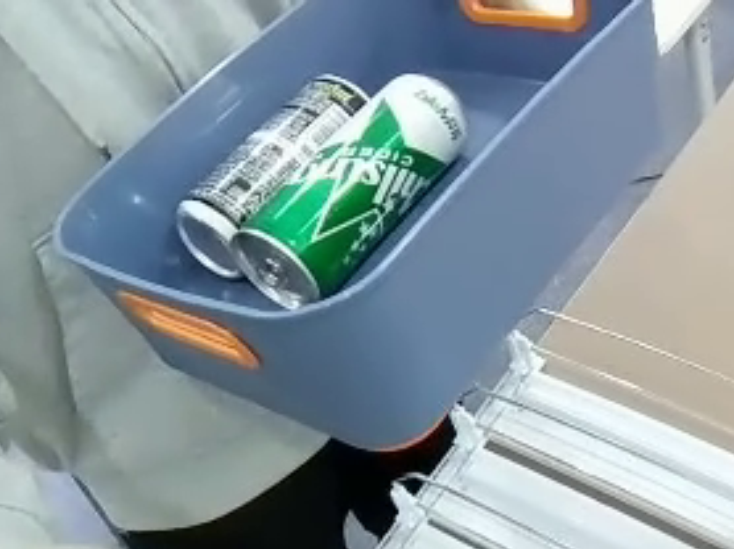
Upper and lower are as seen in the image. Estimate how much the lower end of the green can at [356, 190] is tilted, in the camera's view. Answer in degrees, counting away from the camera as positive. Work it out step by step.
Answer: Ends: lower [262, 291]; upper [452, 93]
Axis, upper to lower (right, down, forward): [-0.60, 0.68, -0.42]
Result: -29
